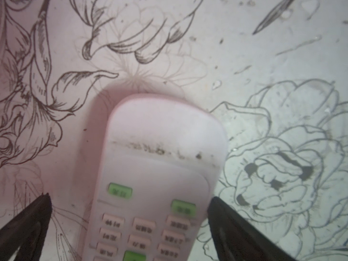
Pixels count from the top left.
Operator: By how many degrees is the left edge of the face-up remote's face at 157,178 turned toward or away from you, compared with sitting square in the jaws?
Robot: away by 5°
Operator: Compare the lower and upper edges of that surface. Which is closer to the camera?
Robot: upper
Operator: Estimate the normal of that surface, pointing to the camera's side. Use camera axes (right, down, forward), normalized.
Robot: (0.20, 0.29, -0.94)
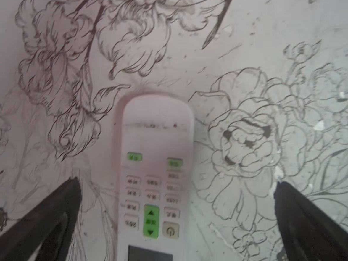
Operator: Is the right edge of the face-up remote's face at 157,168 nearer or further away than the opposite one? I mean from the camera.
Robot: nearer
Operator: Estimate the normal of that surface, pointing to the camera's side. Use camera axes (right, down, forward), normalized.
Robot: (-0.19, 0.24, -0.95)
